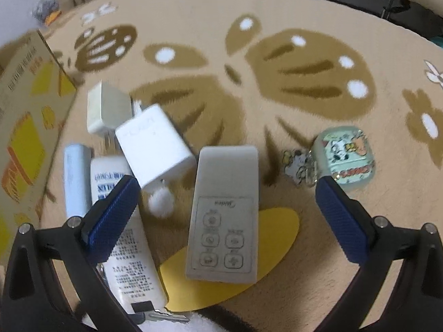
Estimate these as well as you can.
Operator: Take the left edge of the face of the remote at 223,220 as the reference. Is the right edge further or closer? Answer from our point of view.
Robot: closer
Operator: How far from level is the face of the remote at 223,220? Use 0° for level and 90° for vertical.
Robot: 7 degrees
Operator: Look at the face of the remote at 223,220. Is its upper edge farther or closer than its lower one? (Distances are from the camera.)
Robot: farther
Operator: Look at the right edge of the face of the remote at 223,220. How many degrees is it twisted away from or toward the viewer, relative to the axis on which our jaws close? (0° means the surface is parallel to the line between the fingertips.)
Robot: toward by 7 degrees
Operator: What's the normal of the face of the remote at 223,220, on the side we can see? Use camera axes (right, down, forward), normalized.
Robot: x=-0.14, y=-0.42, z=-0.90
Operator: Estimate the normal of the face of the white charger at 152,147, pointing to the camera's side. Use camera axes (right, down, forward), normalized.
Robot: x=-0.07, y=-0.26, z=-0.96
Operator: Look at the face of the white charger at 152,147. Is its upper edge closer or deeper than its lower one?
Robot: deeper
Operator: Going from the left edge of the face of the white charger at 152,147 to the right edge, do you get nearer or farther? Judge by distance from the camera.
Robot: nearer
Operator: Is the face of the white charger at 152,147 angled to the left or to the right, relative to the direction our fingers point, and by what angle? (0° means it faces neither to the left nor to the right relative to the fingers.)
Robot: left by 4 degrees
